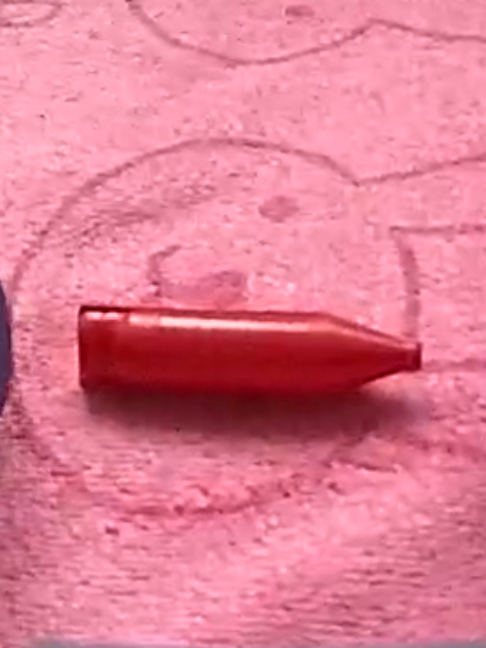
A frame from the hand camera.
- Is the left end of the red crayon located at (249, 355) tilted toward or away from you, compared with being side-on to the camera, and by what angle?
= Away by 8 degrees.
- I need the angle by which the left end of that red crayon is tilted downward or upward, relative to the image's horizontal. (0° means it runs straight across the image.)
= Up by 2 degrees.
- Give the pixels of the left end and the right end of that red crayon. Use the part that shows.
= (78, 346) and (420, 359)
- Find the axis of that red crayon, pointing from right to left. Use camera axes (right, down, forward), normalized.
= x=-0.99, y=-0.03, z=0.14
